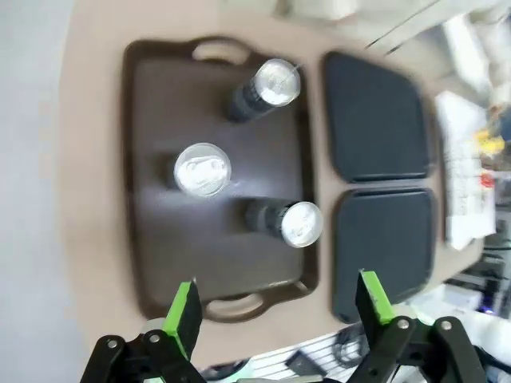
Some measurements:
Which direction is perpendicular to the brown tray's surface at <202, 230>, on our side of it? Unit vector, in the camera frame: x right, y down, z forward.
x=0.41, y=0.03, z=-0.91
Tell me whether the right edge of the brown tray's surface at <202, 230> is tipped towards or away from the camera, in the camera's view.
away
